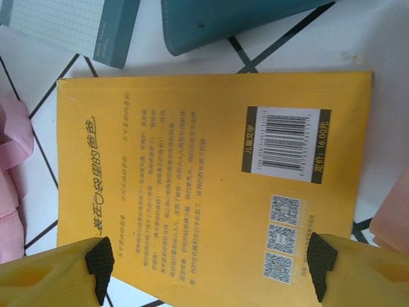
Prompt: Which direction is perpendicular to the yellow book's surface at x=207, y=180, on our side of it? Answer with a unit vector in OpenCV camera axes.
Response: [-0.45, 0.08, -0.89]

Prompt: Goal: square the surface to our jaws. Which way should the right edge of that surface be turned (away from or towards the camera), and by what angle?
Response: turn it 26° away from the camera

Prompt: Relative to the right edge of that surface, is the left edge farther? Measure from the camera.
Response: yes

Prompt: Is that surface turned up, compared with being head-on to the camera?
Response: no

